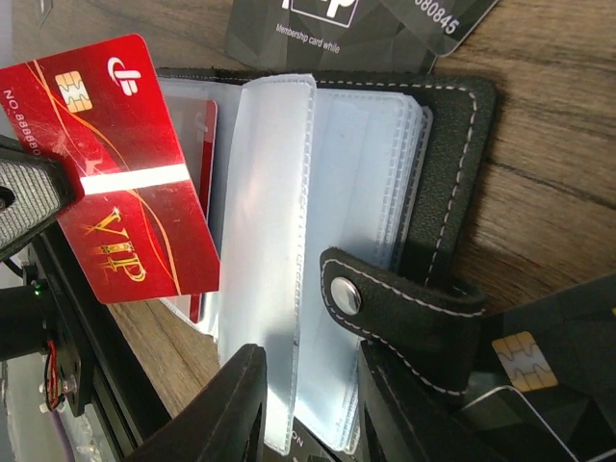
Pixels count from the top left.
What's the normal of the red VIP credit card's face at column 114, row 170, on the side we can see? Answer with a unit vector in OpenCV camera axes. (-0.07, 0.38, -0.92)
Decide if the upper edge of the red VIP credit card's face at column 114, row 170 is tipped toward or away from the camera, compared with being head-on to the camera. toward
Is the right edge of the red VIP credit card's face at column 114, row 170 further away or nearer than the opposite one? nearer
